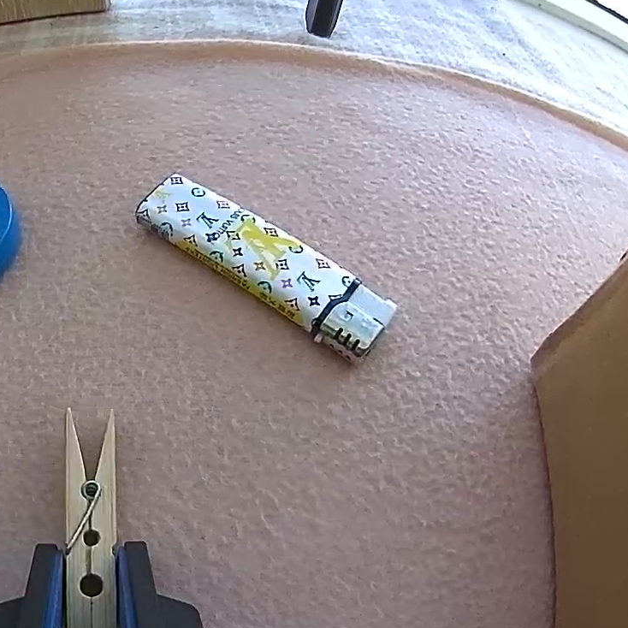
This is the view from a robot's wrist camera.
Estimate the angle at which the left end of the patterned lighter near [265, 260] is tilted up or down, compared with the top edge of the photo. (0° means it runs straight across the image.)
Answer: Up by 33°.
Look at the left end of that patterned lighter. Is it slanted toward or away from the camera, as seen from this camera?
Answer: Away from the camera.
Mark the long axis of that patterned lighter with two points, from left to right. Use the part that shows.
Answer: [146, 190] and [378, 338]
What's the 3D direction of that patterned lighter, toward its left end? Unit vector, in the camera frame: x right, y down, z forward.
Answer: [-0.82, -0.55, 0.14]
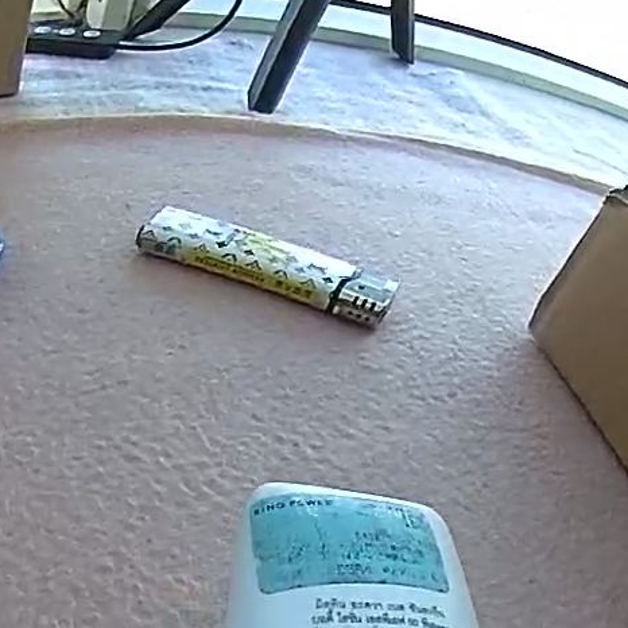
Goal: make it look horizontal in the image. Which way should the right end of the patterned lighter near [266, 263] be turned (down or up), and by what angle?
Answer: Turn it up by 19°.
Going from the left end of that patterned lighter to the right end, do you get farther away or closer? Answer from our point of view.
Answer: Closer.
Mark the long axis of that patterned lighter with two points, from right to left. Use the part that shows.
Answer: [389, 309] and [140, 225]
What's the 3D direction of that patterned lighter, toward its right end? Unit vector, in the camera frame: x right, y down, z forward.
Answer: [0.92, 0.39, -0.10]
